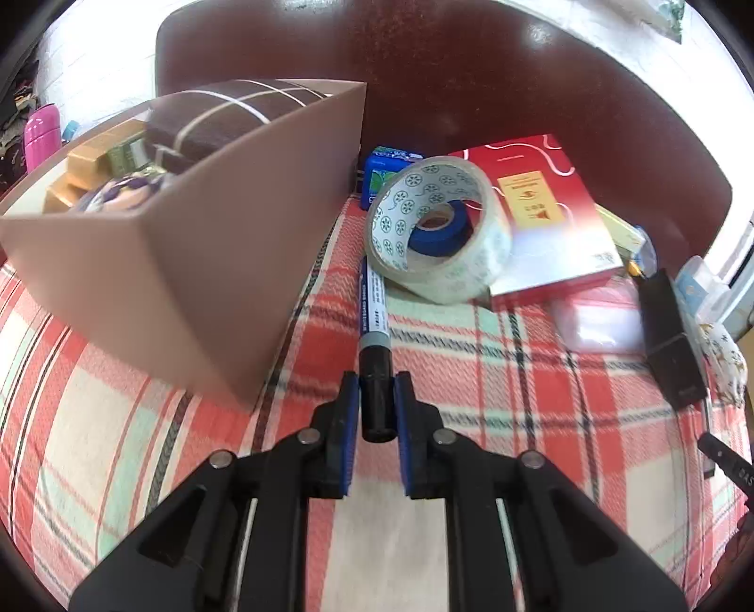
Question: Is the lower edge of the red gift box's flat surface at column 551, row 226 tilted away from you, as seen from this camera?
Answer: no

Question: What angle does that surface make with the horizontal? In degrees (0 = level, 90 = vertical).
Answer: 40°

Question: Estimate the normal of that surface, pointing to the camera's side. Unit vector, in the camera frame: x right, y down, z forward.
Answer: (-0.46, -0.34, -0.82)

